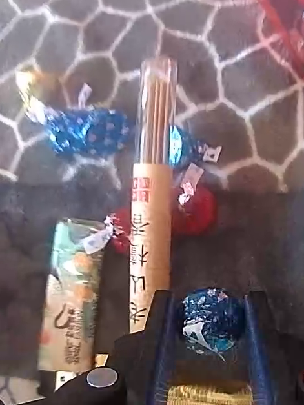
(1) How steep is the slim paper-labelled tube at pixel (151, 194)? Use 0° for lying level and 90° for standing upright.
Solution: 0°
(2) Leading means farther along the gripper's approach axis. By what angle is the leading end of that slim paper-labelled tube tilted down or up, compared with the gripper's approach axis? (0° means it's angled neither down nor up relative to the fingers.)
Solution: up by 62°
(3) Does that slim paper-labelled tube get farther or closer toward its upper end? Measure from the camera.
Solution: farther
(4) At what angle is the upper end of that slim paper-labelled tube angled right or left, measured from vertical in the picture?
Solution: right by 3°
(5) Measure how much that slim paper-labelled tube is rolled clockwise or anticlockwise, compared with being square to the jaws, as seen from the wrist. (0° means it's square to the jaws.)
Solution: clockwise by 1°
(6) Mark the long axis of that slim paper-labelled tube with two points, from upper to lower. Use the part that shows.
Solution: (160, 56) and (146, 333)
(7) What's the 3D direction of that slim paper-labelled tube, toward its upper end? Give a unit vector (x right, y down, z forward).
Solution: [0.05, -0.97, 0.22]
